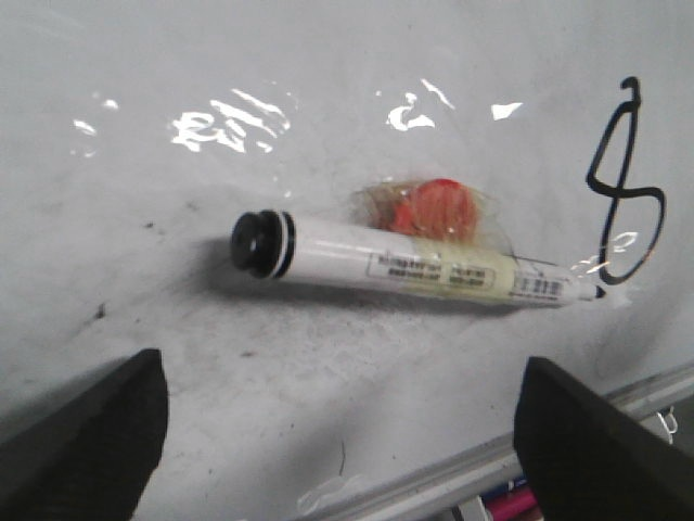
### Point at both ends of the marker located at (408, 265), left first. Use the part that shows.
(231, 238) and (603, 294)

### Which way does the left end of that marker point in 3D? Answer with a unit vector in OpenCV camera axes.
[-0.80, -0.12, -0.59]

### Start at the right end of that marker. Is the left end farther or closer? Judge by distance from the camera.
Closer

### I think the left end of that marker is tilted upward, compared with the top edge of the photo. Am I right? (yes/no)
Yes

